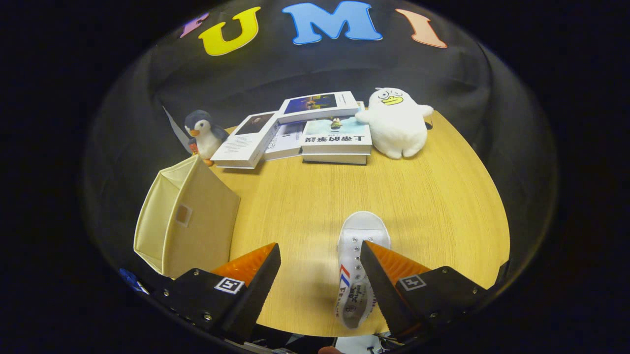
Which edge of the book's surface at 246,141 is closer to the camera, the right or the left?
right

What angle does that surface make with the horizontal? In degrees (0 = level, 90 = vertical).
4 degrees

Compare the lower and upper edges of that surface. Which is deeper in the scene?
upper

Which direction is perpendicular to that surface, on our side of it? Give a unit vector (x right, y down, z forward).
(-0.17, -0.61, -0.77)

